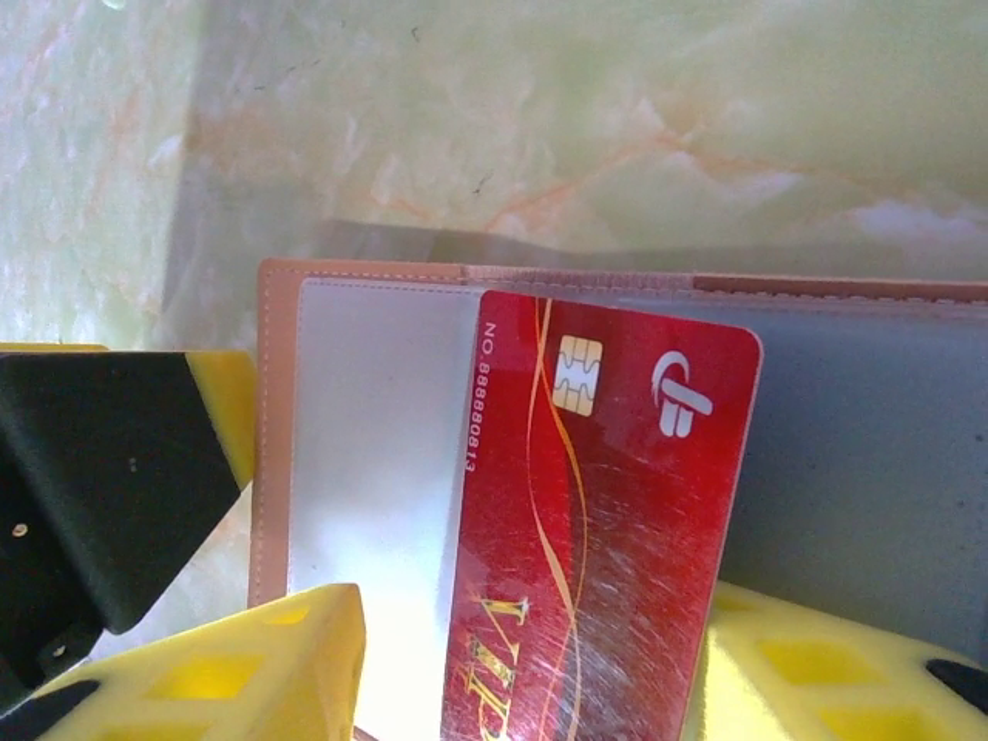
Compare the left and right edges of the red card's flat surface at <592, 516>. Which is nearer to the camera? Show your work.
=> Normal (right, down, forward): (-0.64, 0.07, -0.76)
Result: right
